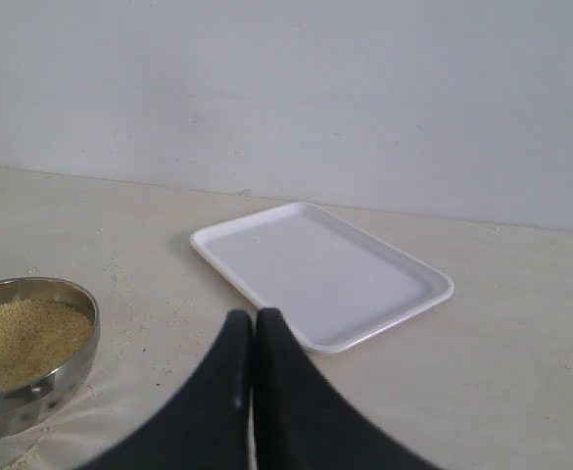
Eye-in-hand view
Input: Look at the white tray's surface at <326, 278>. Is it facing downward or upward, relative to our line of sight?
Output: Up.
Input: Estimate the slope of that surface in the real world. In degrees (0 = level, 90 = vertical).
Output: 0°.
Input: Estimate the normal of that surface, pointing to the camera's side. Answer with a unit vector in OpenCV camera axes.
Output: [0.03, -0.88, -0.47]
